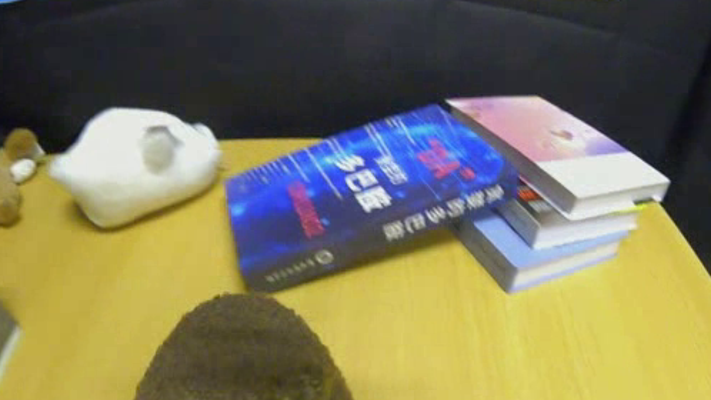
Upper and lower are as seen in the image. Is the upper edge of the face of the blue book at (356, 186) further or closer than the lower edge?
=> Further
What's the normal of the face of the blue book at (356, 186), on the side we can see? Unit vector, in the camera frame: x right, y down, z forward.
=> x=-0.23, y=-0.75, z=-0.62
